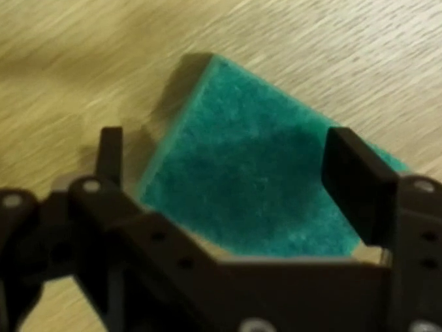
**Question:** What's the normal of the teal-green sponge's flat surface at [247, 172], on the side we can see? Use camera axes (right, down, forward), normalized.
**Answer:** (0.19, 0.29, -0.94)

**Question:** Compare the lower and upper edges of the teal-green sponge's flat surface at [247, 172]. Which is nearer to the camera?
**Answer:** upper

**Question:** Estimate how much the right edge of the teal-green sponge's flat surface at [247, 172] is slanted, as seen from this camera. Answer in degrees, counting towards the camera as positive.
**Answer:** -15

